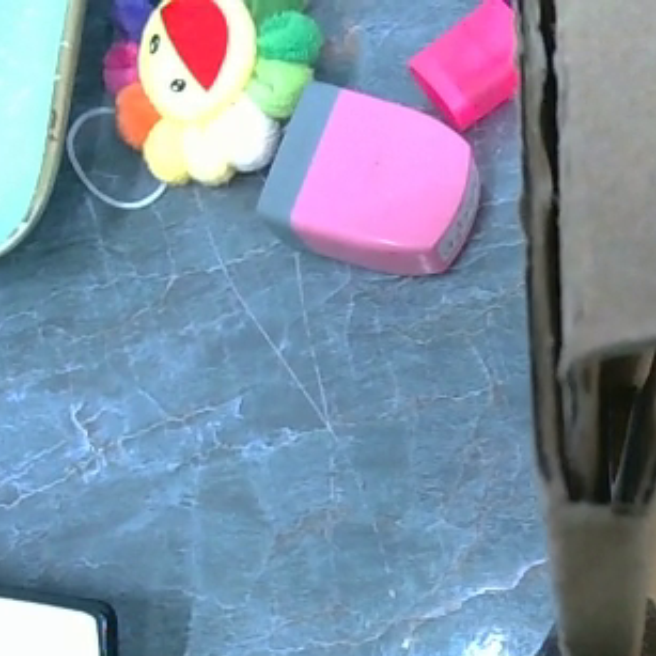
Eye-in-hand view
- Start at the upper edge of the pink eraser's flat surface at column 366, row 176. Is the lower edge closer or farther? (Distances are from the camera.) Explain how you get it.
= Normal (right, down, forward): (-0.31, -0.28, -0.91)
Result: Closer.
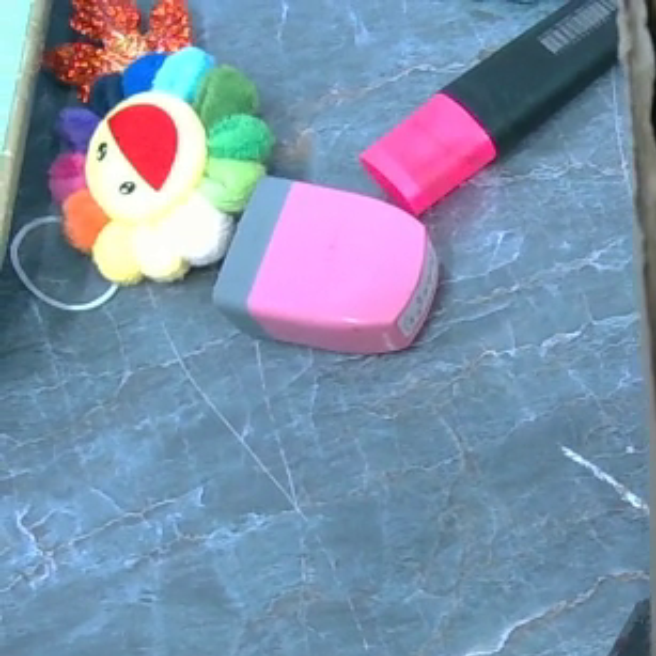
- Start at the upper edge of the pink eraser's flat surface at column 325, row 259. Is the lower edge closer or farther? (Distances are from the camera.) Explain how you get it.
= Normal (right, down, forward): (-0.29, -0.40, -0.87)
Result: Closer.
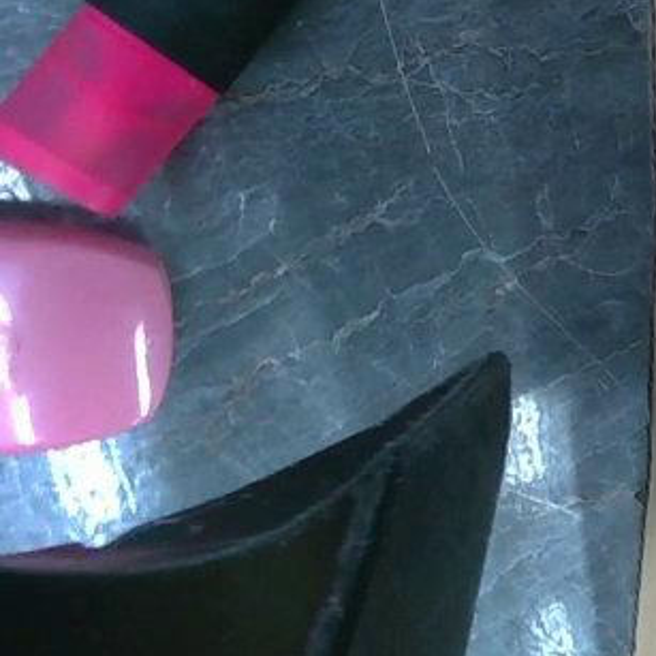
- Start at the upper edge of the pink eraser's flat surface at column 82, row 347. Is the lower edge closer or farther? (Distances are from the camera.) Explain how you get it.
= Normal (right, down, forward): (0.25, 0.35, -0.90)
Result: Farther.
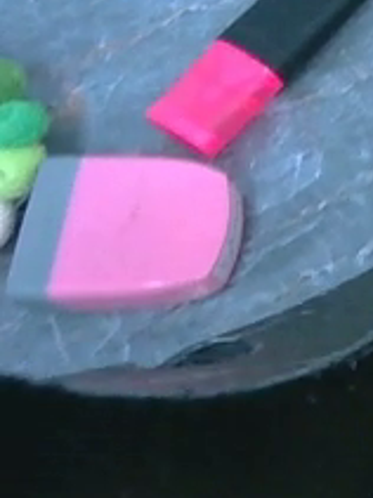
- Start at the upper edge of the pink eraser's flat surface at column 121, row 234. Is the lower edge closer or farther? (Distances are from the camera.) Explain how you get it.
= Normal (right, down, forward): (-0.24, -0.24, -0.94)
Result: Closer.
